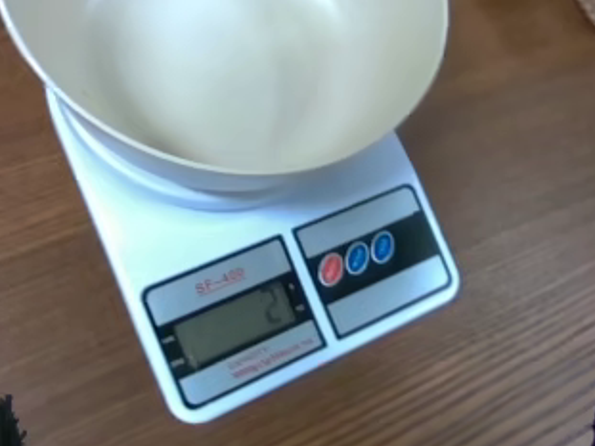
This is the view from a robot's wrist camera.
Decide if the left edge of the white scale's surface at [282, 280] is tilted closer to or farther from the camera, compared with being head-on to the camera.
Closer
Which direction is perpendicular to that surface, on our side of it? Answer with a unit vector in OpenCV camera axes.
[0.27, -0.18, -0.94]
